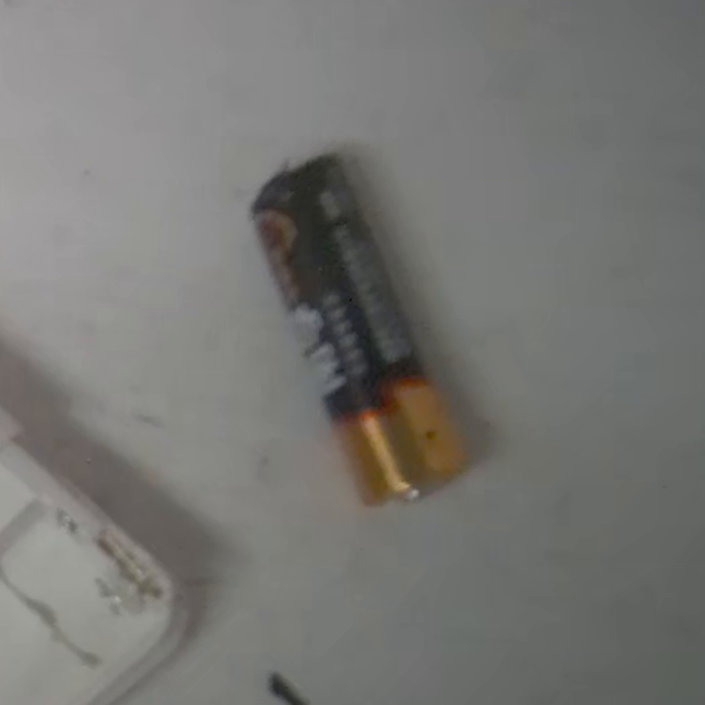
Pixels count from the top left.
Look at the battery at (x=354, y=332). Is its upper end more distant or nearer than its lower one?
More distant.
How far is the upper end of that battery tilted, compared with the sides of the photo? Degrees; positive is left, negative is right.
22
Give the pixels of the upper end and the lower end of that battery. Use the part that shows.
(x=288, y=167) and (x=419, y=495)
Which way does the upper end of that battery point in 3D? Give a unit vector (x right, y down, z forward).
x=-0.39, y=-0.90, z=0.21
